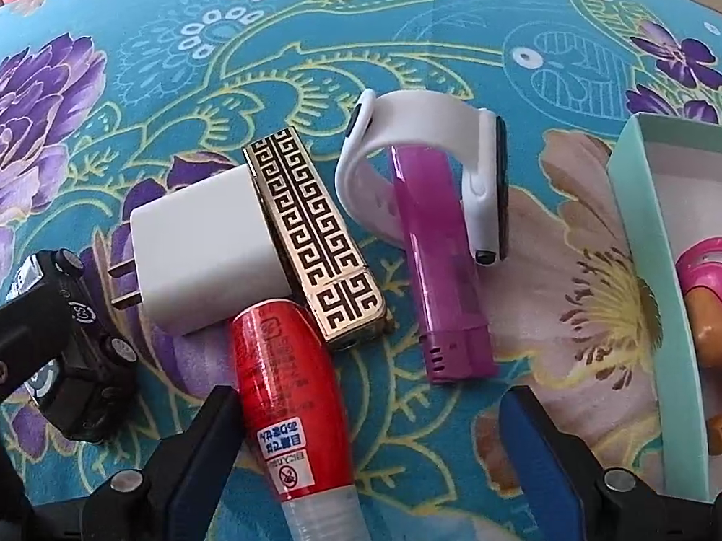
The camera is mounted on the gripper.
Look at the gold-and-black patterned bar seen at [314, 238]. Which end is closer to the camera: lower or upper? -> lower
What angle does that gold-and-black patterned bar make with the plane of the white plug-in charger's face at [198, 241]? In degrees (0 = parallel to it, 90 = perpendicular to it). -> 2 degrees
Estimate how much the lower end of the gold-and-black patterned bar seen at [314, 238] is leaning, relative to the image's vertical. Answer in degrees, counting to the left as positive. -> -25
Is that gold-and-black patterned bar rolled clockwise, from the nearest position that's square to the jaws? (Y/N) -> N
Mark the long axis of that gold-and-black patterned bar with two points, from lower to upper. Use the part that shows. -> [363, 342] and [266, 135]
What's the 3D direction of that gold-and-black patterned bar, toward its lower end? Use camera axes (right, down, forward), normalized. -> (0.41, 0.81, -0.41)
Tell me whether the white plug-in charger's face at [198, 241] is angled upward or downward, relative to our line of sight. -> up
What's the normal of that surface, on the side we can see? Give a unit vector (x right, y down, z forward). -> (-0.01, -0.41, -0.91)
